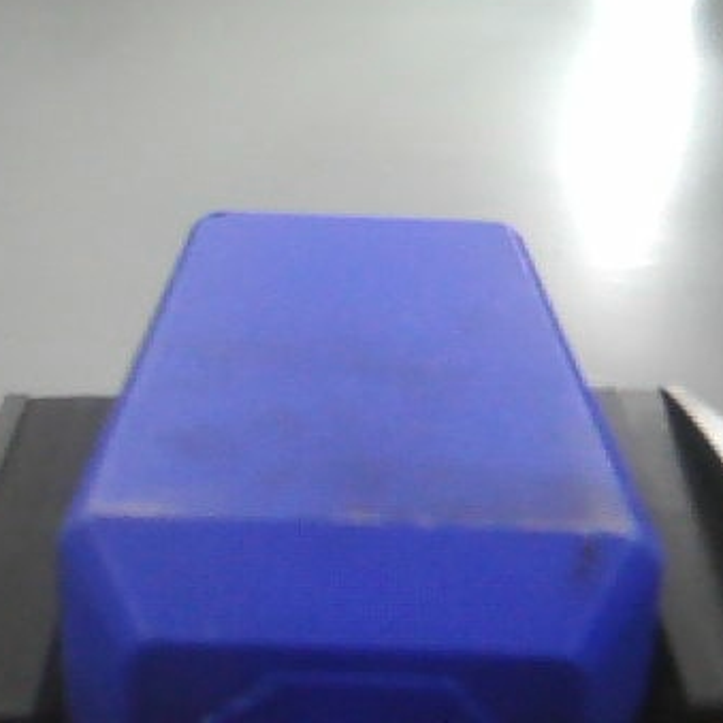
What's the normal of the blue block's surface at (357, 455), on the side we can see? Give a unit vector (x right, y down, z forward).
(0.02, -0.84, -0.54)
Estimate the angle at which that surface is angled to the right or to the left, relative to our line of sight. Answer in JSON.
{"direction": "right", "degrees": 2}
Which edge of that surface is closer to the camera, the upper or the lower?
Lower
